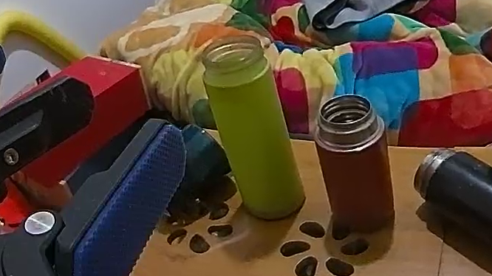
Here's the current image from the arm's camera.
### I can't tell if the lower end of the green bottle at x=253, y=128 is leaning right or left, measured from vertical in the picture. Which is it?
right

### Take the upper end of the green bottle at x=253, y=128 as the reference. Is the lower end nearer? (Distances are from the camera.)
no

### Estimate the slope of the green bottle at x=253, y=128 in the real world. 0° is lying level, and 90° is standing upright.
87 deg

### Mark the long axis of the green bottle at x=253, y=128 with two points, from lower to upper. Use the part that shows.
x=281, y=217 and x=229, y=37

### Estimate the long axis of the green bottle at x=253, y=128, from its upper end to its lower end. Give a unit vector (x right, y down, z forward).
[0.23, 0.80, 0.55]

